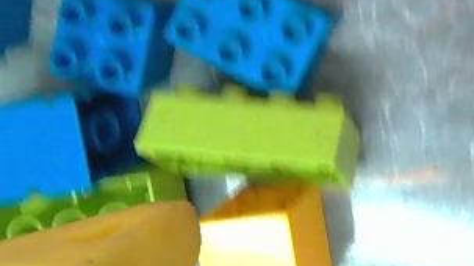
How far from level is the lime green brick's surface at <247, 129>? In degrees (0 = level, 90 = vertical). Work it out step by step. Normal (right, down, forward): (-0.34, -0.29, -0.90)
Up: (-0.41, 0.27, -0.87)
Result: 33 degrees
